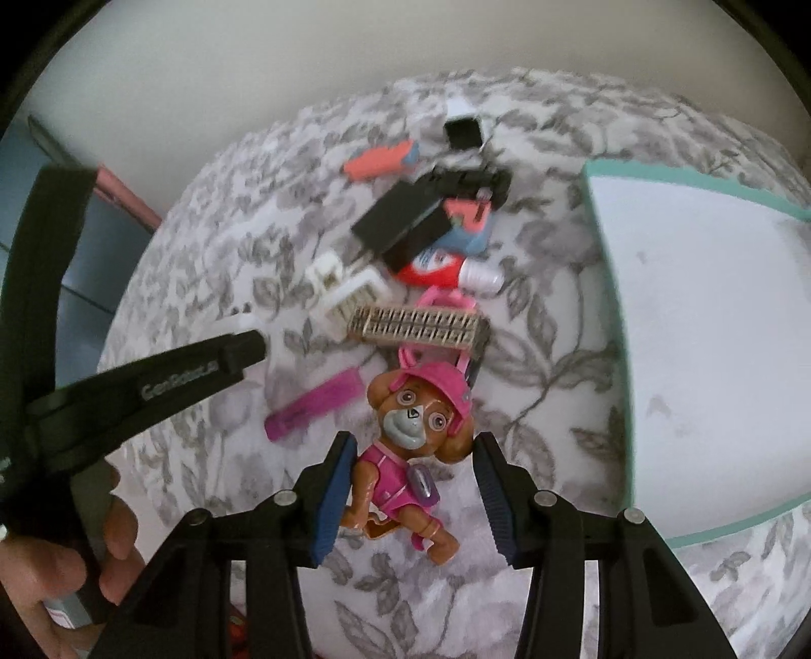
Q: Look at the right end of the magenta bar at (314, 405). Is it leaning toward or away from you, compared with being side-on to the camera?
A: toward me
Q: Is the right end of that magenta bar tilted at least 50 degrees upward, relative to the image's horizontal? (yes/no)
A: no
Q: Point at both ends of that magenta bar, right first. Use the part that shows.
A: (363, 377) and (265, 434)
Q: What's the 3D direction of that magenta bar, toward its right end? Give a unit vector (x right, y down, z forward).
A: x=0.86, y=-0.50, z=-0.10
